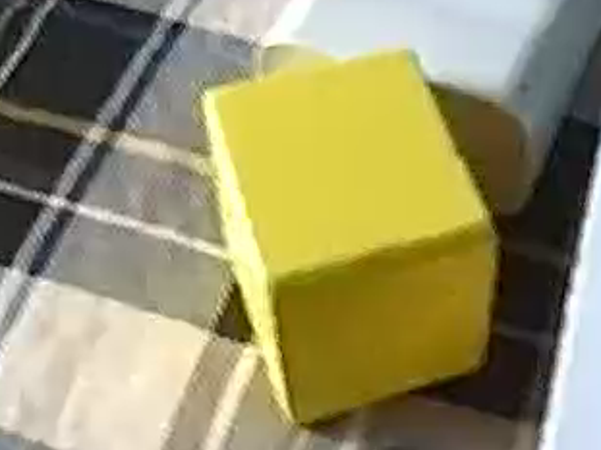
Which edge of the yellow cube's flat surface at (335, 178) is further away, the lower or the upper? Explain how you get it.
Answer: Normal (right, down, forward): x=-0.05, y=-0.57, z=-0.82
Result: Upper
